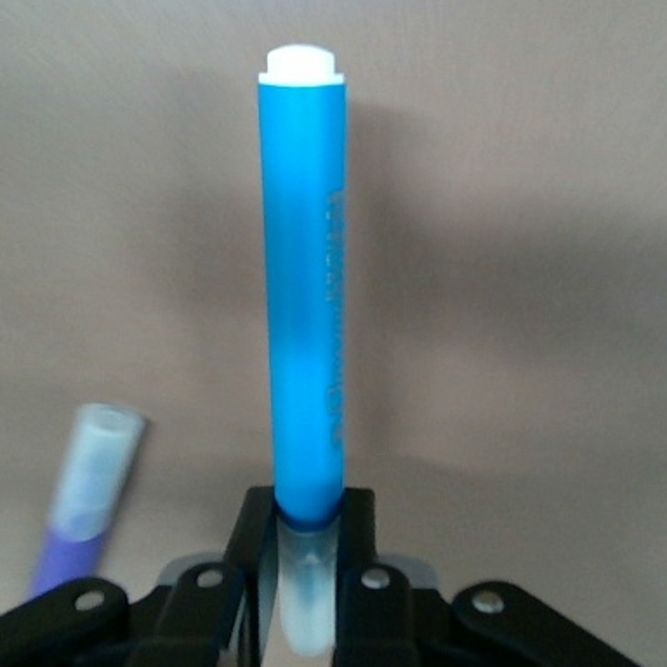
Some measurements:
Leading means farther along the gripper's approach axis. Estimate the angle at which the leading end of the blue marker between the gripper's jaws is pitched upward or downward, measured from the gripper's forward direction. 76° downward
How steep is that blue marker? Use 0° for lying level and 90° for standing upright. 6°
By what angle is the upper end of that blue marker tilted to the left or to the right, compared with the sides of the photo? 1° to the left
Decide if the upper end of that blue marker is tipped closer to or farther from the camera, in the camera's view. closer to the camera
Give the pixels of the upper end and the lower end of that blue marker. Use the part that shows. column 298, row 46 and column 309, row 529
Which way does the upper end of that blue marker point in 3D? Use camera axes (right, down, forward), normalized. x=-0.01, y=-0.91, z=-0.42
